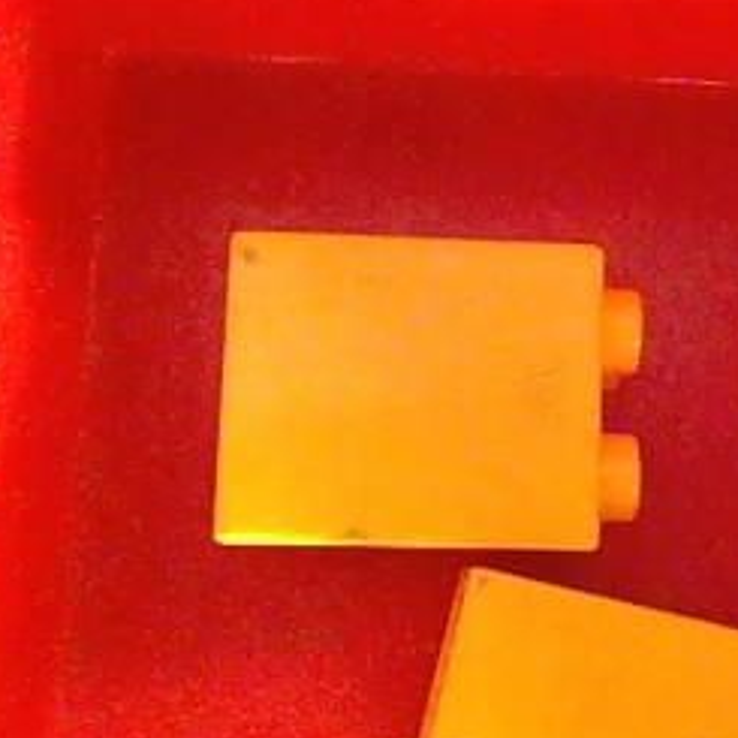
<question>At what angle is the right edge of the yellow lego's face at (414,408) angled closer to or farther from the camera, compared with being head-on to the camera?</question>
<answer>3 degrees closer.</answer>
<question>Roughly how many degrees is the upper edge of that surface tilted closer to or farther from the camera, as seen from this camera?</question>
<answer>6 degrees farther.</answer>
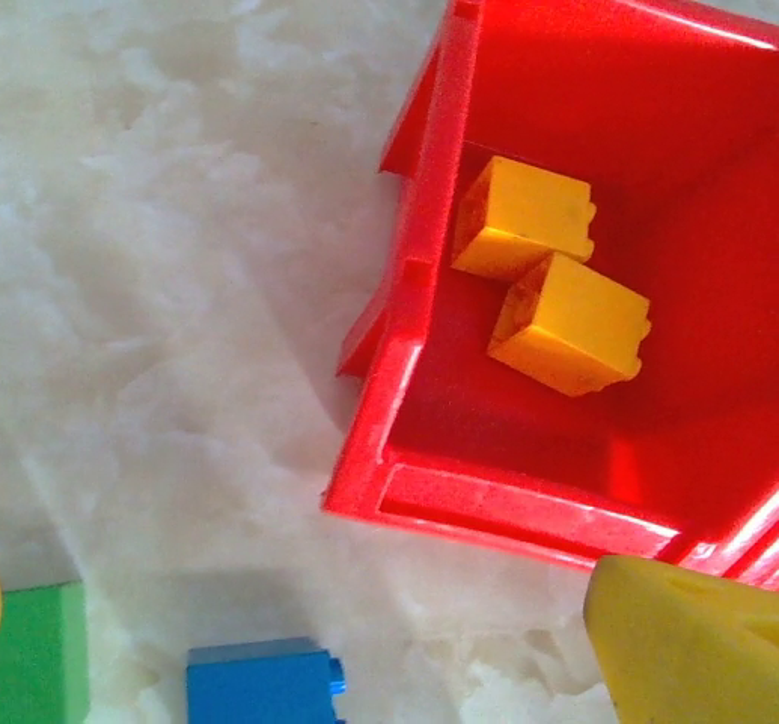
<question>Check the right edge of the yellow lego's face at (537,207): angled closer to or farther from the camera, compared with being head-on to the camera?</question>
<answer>Farther.</answer>
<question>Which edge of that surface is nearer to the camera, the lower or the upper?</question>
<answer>Lower.</answer>
